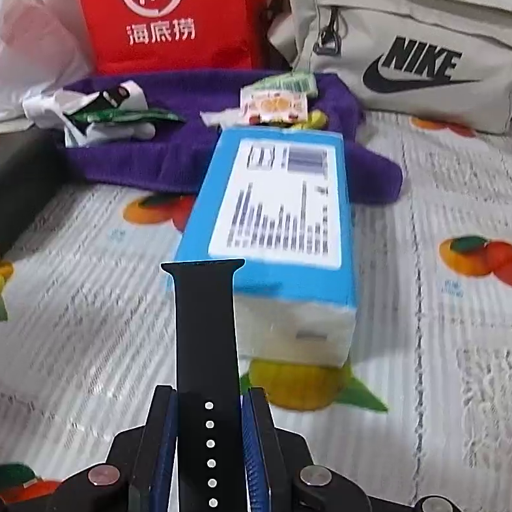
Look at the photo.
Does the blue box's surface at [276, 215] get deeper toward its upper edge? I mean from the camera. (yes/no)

yes

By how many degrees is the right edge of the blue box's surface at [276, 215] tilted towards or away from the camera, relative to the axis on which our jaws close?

towards the camera by 6 degrees

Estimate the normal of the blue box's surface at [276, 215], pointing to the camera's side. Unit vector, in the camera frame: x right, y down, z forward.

(-0.01, -0.70, -0.72)

